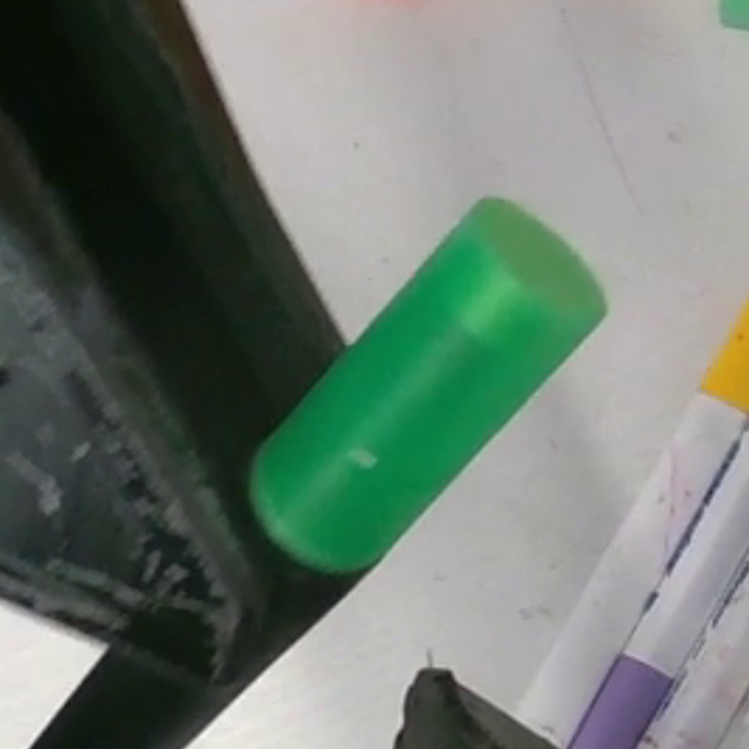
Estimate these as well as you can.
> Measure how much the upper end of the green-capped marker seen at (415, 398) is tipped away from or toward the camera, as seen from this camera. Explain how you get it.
Ends: upper (560, 240); lower (281, 546)
Axis, lower to upper (right, down, forward): x=0.64, y=-0.73, z=-0.25
Result: 14° toward the camera.
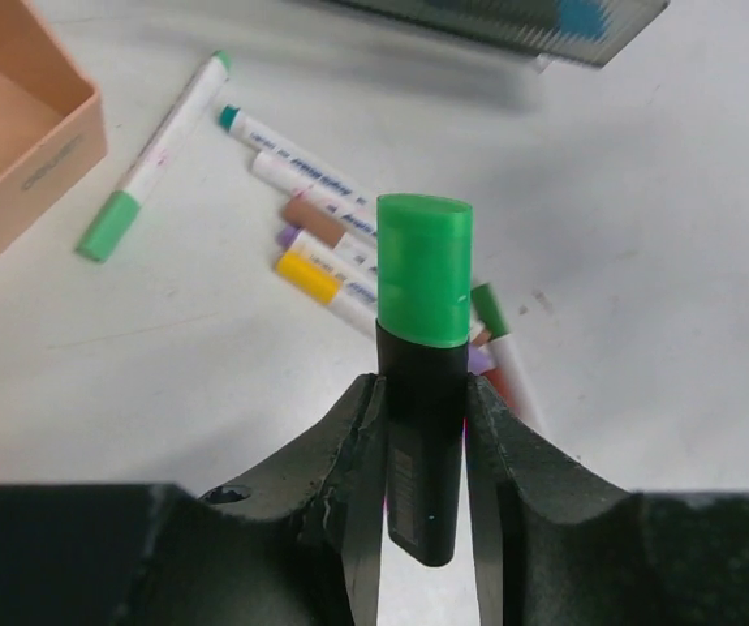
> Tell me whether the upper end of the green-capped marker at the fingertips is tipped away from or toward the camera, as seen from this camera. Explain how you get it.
Ends: upper (428, 195); lower (420, 565)
Axis, lower to upper (right, down, forward): x=-0.01, y=-0.92, z=-0.39
Result: Toward the camera.
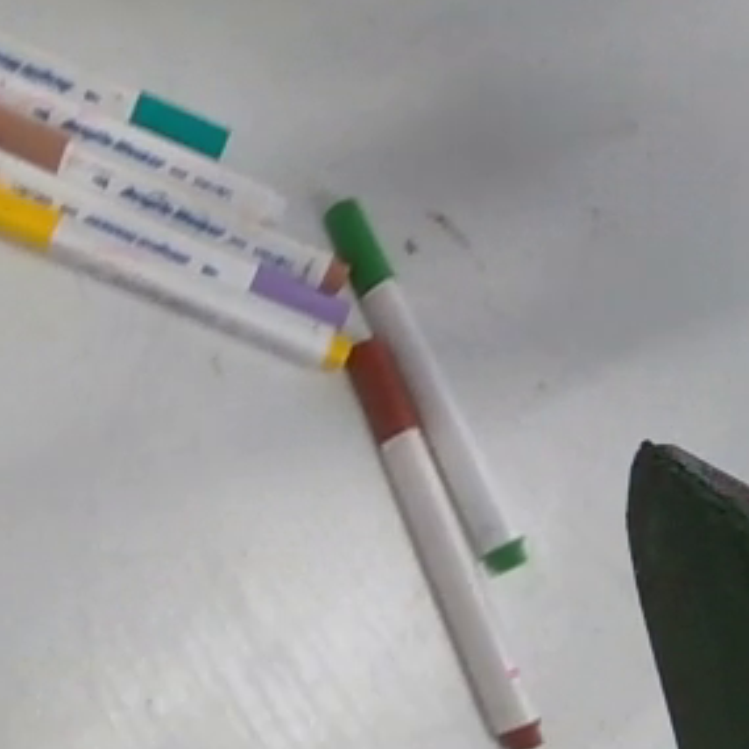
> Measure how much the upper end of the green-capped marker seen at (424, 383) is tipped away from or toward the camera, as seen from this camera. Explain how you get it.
Ends: upper (338, 201); lower (511, 569)
Axis, lower to upper (right, down, forward): x=-0.40, y=-0.88, z=0.24
Result: 13° away from the camera.
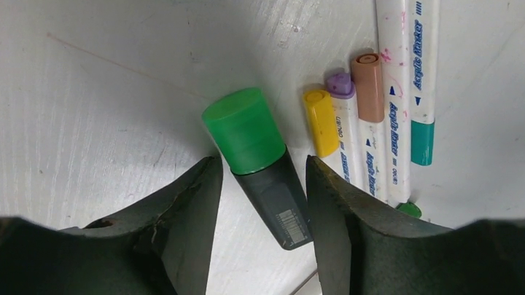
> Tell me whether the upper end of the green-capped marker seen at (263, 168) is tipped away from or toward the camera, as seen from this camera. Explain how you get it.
Ends: upper (229, 94); lower (299, 246)
Axis, lower to upper (right, down, forward): x=-0.32, y=-0.72, z=-0.62
Result: Toward the camera.
